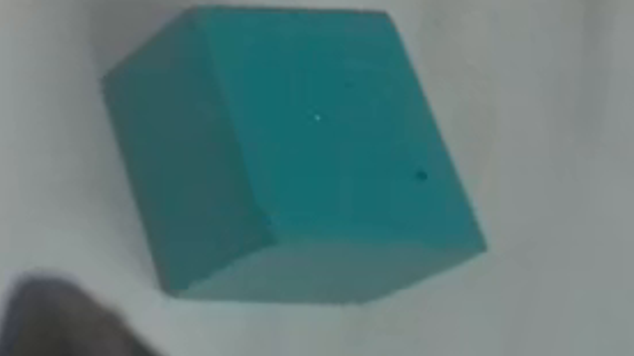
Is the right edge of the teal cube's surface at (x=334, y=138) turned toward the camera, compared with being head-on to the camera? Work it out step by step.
Normal (right, down, forward): [0.49, -0.32, -0.81]
Result: no
